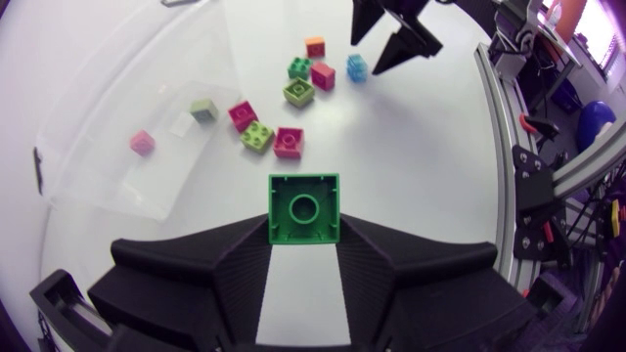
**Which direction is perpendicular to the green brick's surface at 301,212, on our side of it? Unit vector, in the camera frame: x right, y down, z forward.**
x=0.05, y=-0.16, z=-0.99

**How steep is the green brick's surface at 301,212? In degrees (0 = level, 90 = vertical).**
13 degrees

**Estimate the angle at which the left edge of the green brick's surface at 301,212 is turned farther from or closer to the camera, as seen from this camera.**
0 degrees

